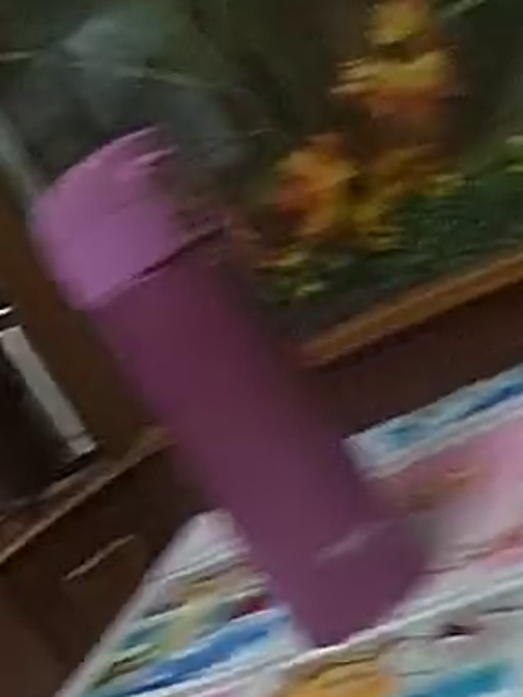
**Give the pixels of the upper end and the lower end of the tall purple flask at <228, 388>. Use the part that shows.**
<82, 160> and <375, 623>

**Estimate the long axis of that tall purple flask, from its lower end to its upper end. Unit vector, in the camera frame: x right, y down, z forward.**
[-0.51, -0.85, -0.14]

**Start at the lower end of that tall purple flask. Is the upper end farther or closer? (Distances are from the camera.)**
Closer.

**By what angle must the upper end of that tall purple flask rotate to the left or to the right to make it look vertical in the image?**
Turn it right by 32 deg.

